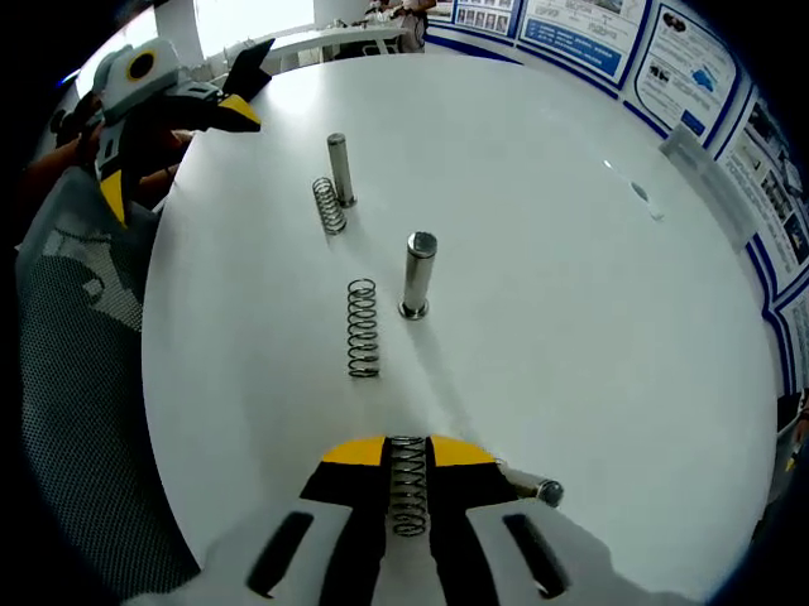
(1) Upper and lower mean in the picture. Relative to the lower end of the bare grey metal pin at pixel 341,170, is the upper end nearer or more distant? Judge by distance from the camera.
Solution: Nearer.
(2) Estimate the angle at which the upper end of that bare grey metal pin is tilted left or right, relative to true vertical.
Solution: 0°.
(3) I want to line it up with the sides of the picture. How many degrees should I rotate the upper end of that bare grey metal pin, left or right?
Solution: Turn it 9° right.
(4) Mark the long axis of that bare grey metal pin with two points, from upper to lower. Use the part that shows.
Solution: 335,132 and 347,207
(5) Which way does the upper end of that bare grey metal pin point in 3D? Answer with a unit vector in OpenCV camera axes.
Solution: (0.04, -0.43, -0.90)
